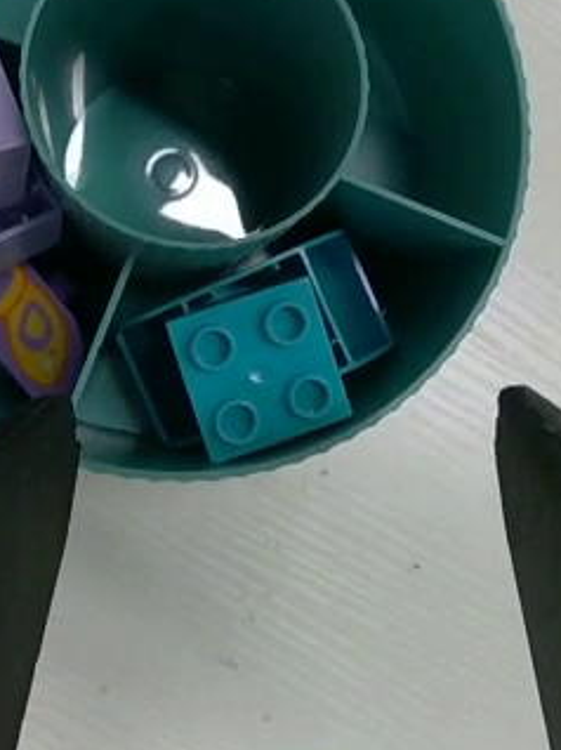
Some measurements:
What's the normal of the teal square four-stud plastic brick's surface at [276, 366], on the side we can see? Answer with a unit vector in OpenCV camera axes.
x=0.09, y=0.03, z=-1.00

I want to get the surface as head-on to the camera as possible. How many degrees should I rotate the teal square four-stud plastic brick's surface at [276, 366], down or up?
turn it 1° up

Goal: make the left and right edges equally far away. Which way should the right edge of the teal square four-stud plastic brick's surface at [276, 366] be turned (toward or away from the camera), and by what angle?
turn it 5° toward the camera

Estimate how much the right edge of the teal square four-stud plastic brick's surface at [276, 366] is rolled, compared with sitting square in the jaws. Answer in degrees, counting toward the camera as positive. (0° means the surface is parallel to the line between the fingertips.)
-8

